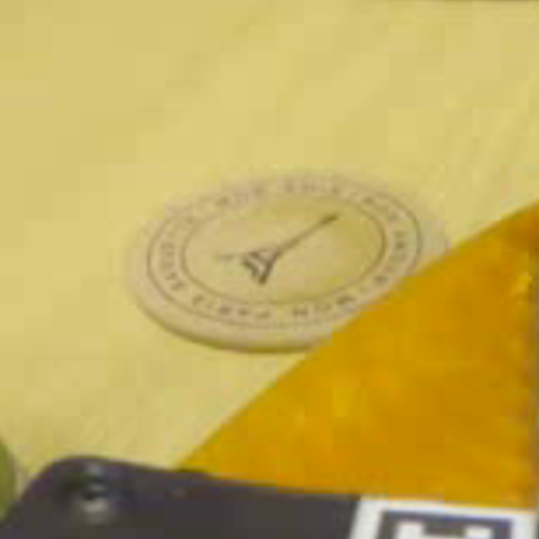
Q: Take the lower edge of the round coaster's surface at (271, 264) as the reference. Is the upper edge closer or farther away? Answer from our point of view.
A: farther away
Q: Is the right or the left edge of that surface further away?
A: left
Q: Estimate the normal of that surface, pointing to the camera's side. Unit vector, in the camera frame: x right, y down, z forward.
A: (-0.20, -0.77, -0.61)
